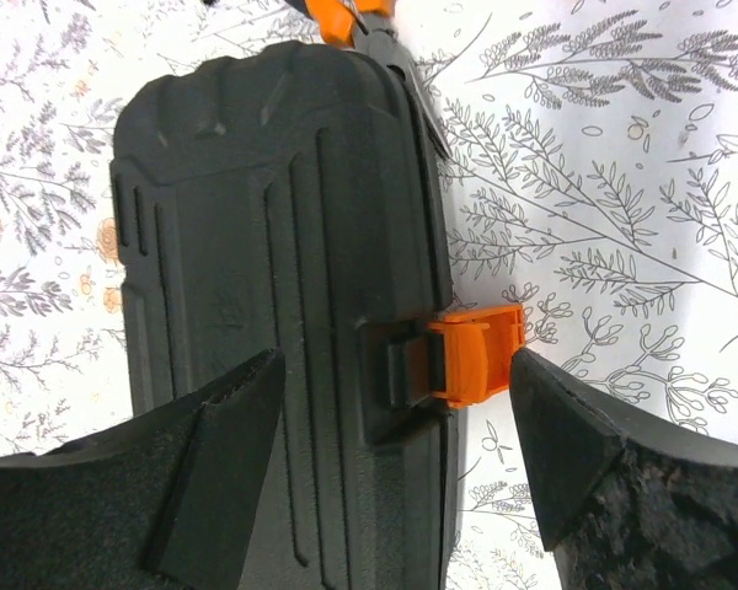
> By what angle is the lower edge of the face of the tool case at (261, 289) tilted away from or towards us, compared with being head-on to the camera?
away by 5°
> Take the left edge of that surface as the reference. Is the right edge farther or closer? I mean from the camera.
closer
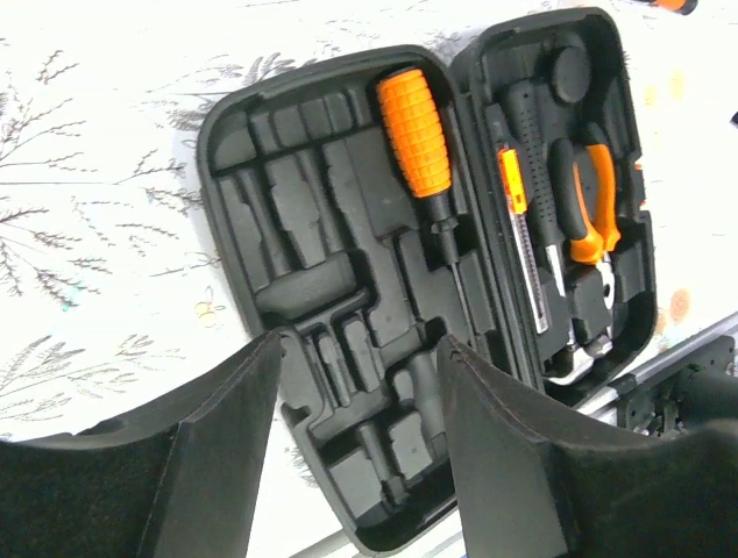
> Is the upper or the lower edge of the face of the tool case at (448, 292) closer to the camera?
upper
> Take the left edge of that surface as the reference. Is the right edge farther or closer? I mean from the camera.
farther
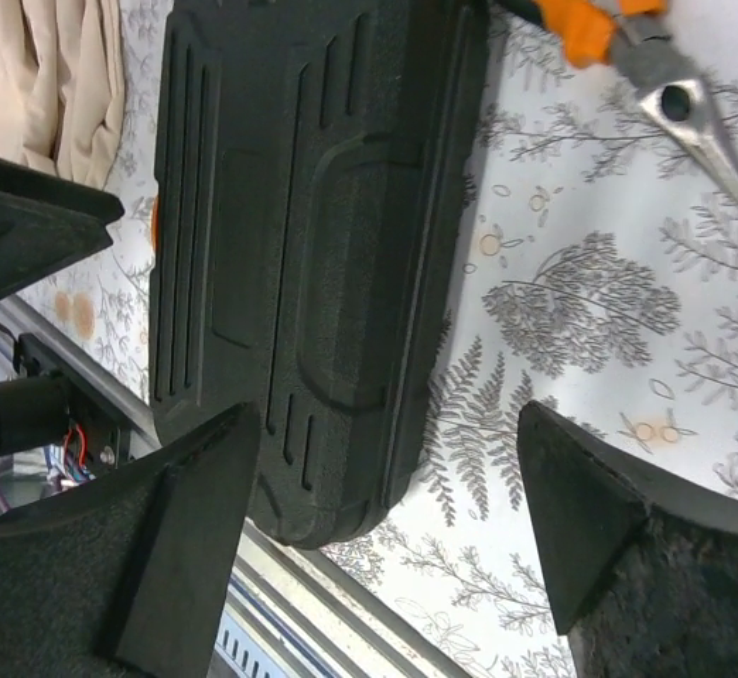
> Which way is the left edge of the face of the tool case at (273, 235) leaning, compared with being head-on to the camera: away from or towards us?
away
